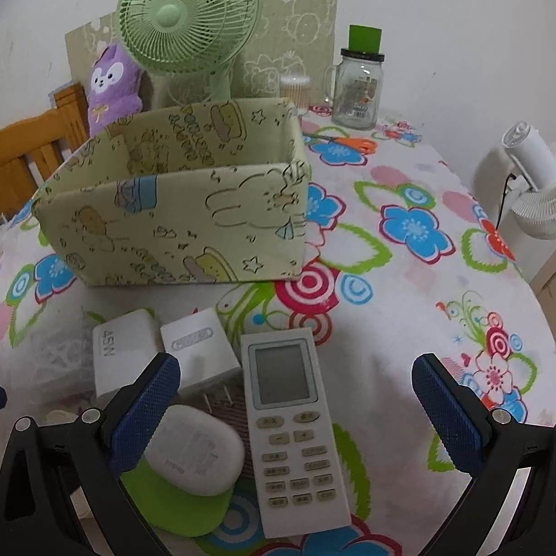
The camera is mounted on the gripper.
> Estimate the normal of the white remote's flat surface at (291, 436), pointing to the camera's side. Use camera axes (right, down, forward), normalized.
x=-0.02, y=-0.63, z=-0.77
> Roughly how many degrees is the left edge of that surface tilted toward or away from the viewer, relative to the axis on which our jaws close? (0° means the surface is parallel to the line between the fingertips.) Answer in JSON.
{"direction": "toward", "degrees": 1}
